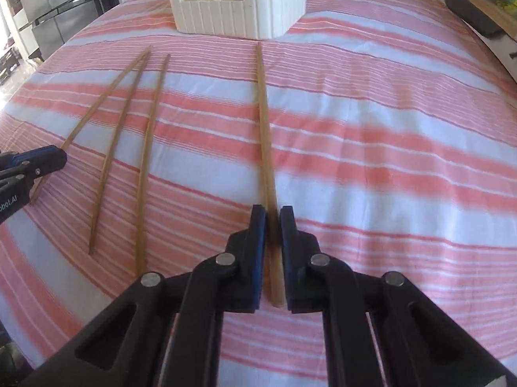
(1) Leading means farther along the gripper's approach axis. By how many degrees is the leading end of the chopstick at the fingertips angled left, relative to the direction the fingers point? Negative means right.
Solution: 5
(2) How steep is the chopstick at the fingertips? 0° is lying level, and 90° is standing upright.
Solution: 1°
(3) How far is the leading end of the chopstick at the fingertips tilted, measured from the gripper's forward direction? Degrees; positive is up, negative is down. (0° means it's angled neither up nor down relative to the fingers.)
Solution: 37
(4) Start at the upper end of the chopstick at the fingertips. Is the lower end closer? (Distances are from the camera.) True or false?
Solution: true
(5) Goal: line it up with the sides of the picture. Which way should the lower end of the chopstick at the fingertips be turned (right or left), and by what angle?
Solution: turn it 5° left
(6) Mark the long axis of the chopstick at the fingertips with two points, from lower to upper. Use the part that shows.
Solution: <279, 307> and <258, 42>
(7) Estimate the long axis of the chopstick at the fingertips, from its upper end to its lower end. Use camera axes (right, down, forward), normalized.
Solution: x=0.05, y=0.88, z=-0.47
